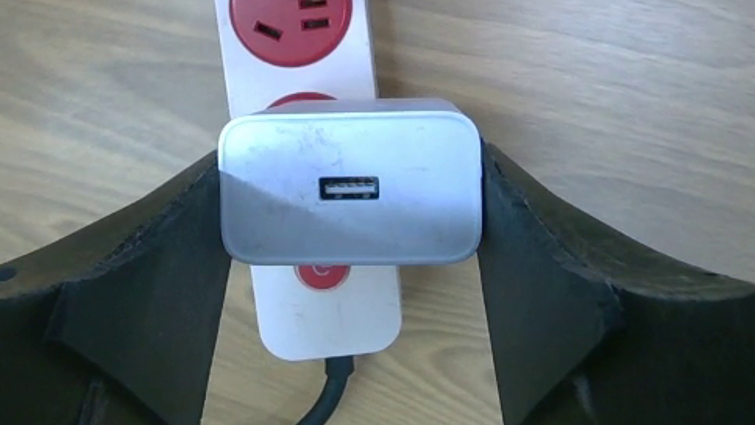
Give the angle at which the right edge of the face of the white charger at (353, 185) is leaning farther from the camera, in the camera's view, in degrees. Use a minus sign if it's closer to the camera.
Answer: -6
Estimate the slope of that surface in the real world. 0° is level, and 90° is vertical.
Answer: 3°
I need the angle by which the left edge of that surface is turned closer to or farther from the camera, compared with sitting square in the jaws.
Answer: 4° farther
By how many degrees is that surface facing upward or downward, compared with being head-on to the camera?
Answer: 12° down
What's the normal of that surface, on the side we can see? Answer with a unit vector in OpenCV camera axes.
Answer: x=-0.07, y=0.25, z=-0.97
